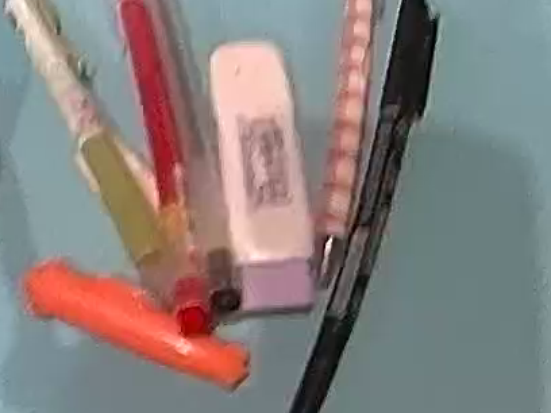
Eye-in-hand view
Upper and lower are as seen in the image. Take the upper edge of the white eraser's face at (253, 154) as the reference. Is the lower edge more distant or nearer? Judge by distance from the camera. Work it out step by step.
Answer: Normal (right, down, forward): x=0.02, y=-0.36, z=-0.93
Result: Nearer.
